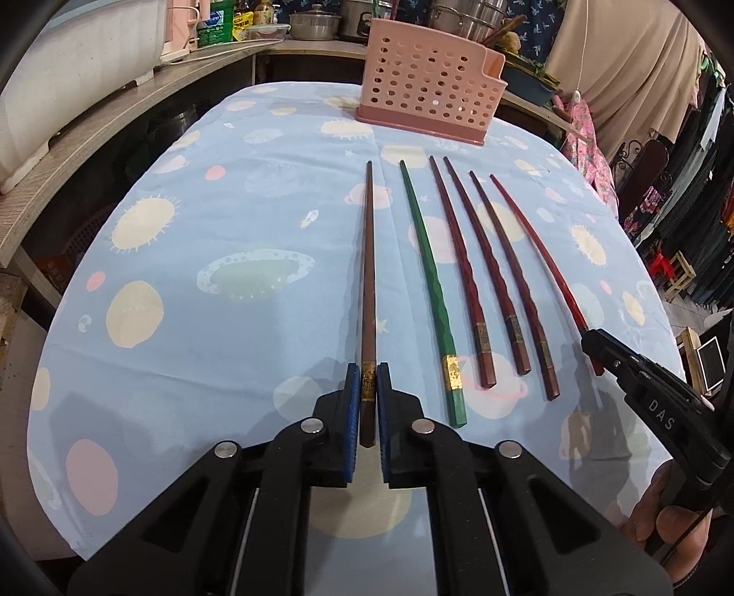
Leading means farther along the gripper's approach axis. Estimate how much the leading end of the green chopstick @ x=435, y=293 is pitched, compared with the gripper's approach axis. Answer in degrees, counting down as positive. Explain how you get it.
Ends: upper x=401, y=160; lower x=459, y=428
Axis, lower to upper (right, down, forward): x=-0.05, y=-0.84, z=0.54
Fingers: x=-0.01, y=-0.27, z=0.96
Result: -42

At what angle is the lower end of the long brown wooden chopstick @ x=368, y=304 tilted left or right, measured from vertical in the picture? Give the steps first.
Ends: lower x=368, y=447; upper x=368, y=161
Result: 0°.

